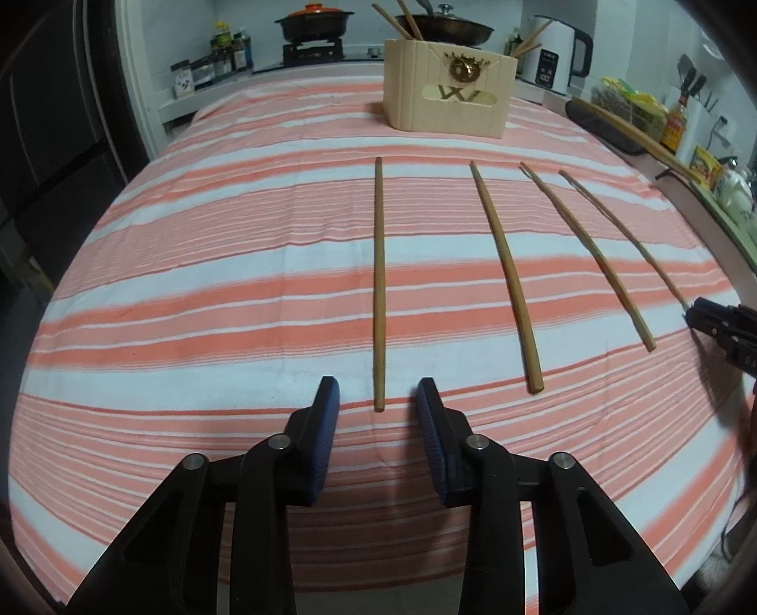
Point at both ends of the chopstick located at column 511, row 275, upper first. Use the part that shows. column 470, row 161 and column 536, row 393
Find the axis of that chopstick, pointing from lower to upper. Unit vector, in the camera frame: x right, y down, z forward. [0.08, -0.80, 0.60]
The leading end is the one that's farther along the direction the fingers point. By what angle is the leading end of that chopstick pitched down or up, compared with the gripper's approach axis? 39° up.
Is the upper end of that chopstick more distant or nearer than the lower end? More distant.
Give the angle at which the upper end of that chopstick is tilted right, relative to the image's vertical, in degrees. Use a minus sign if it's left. -16
